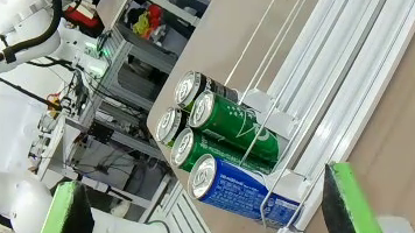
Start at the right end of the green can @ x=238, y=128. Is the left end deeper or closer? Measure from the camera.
Closer
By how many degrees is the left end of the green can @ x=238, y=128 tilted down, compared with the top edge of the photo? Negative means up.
-31
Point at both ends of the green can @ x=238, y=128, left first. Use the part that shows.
x=195, y=102 and x=281, y=153
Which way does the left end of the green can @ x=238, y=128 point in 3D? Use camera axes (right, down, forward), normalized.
(-0.76, -0.45, -0.46)
